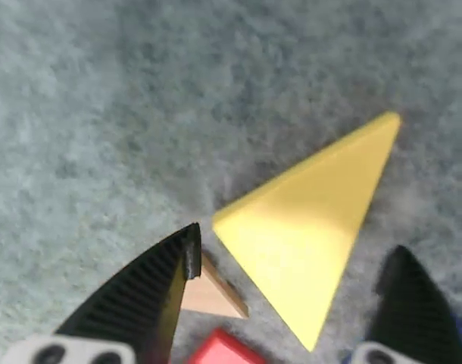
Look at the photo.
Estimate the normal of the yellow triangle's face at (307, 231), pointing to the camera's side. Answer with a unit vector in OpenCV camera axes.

(-0.12, 0.37, -0.92)

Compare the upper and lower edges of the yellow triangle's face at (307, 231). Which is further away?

Lower.

